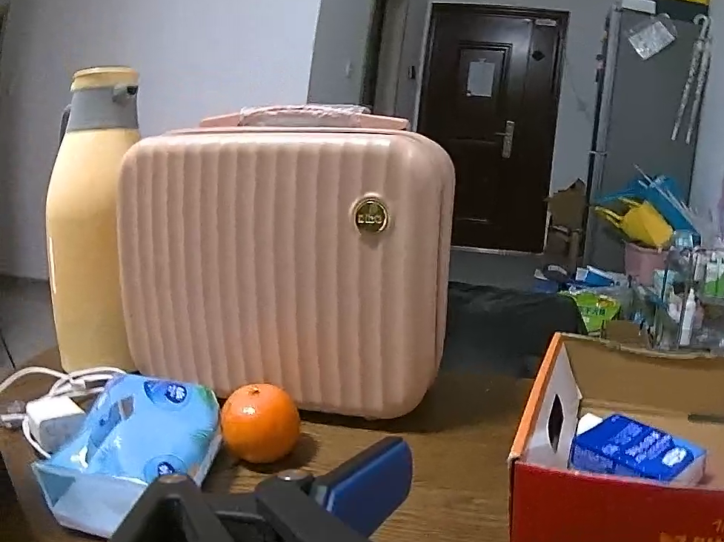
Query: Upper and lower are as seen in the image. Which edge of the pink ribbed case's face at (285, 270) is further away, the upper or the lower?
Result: The lower edge
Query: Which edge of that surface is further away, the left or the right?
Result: The left edge
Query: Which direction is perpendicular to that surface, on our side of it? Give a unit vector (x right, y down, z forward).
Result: [-0.27, 0.23, -0.94]
